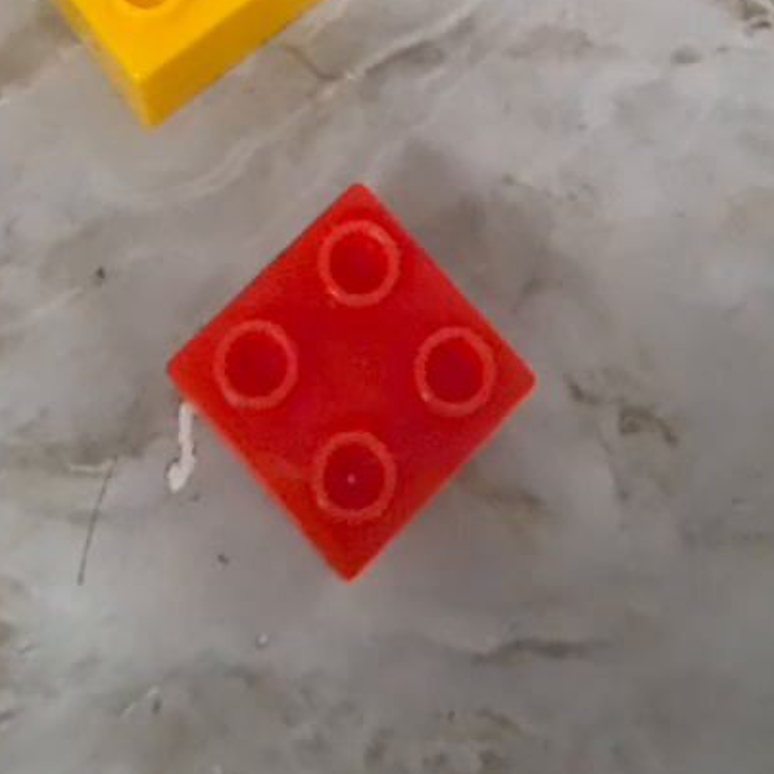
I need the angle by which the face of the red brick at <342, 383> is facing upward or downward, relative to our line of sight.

Upward by 9°.

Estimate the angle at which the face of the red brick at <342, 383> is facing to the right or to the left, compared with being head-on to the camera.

To the right by 4°.

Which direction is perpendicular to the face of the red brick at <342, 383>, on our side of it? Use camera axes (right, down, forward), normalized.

[0.10, -0.16, -0.98]

